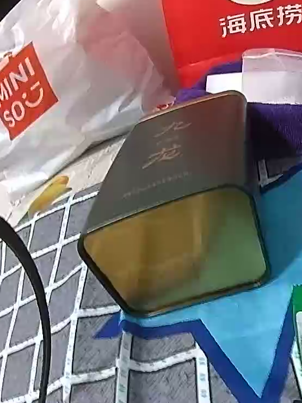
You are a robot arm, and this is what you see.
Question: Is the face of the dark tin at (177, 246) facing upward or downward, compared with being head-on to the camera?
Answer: downward

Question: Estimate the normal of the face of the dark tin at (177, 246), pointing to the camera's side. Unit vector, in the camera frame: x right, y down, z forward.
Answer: x=-0.15, y=0.58, z=-0.80

